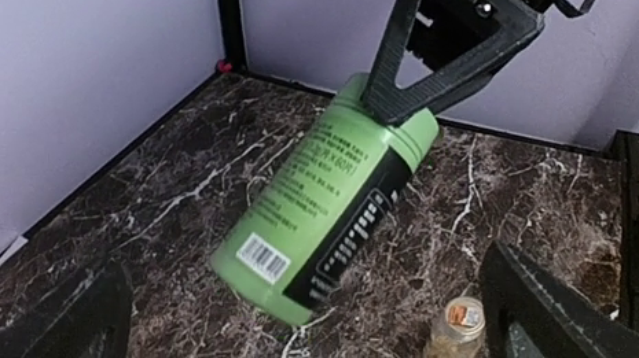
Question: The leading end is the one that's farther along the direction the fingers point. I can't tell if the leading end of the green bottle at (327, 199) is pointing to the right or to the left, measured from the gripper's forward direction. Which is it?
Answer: To the right

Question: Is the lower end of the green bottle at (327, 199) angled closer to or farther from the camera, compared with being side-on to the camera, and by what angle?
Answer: 5 deg closer to the camera

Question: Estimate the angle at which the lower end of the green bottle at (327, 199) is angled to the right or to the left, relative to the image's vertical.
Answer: 34 deg to the left

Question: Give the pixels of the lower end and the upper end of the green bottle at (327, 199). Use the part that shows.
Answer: (253, 304) and (396, 90)

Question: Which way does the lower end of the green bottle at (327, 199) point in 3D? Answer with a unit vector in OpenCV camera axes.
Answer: (-0.55, 0.83, -0.10)

